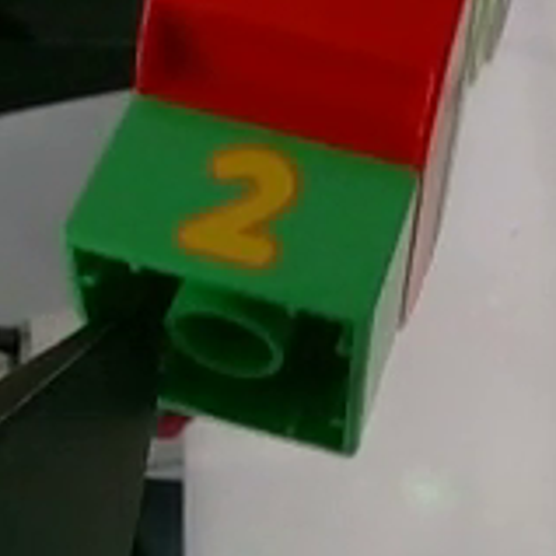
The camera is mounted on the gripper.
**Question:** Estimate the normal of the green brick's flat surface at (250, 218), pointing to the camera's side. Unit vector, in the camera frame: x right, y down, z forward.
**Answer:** (-0.03, -0.54, -0.84)

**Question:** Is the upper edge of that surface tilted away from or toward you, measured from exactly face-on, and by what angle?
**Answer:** away by 35 degrees

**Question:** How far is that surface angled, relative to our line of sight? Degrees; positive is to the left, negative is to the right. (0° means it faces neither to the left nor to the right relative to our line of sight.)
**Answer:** 3

